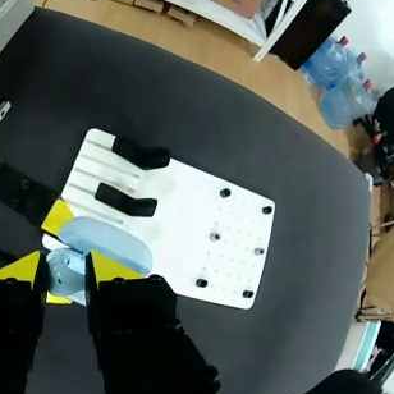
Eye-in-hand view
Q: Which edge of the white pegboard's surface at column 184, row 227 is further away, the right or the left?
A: right
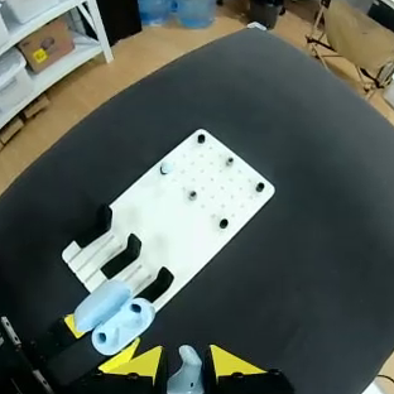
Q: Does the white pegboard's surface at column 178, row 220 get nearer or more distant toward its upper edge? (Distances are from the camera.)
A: more distant
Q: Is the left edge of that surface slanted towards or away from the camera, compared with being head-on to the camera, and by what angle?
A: 4 degrees away
